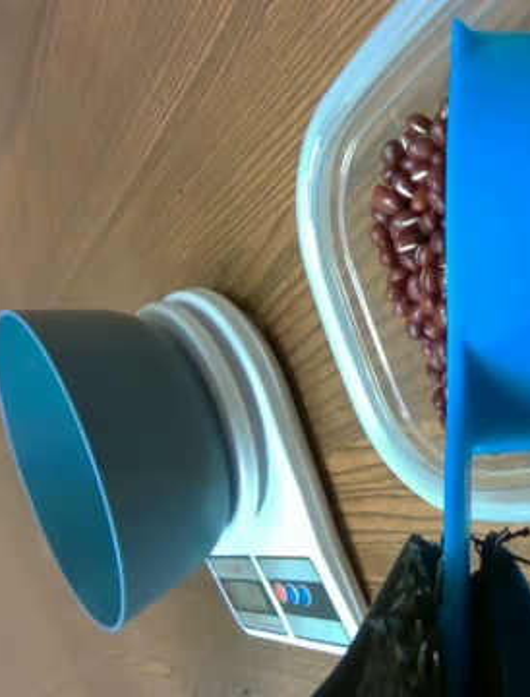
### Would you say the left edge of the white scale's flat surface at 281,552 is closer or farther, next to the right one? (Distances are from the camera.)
Farther

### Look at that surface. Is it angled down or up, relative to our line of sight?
Down

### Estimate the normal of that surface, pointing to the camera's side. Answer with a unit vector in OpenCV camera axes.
x=-0.82, y=0.31, z=-0.49

